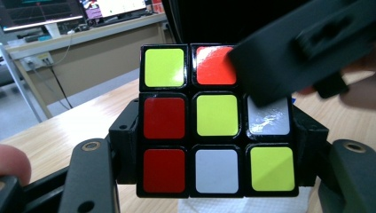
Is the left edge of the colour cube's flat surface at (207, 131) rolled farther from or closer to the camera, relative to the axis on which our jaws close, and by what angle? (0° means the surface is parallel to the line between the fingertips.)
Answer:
3° farther from the camera
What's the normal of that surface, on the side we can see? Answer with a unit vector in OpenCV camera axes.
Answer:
[-0.06, -0.11, -0.99]
